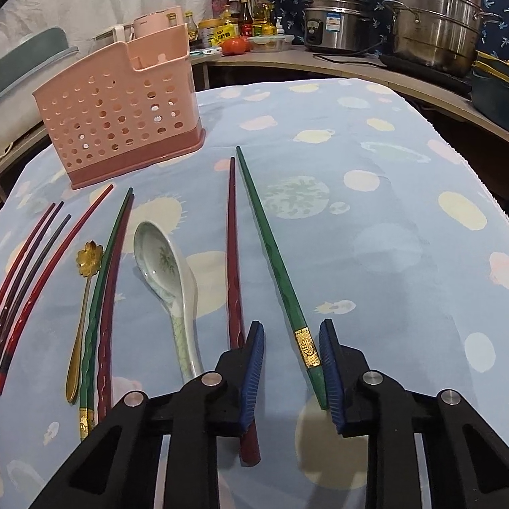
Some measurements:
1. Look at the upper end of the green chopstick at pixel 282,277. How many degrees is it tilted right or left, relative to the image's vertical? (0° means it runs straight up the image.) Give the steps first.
Ends: upper 237,146; lower 329,408
Result: left by 19°
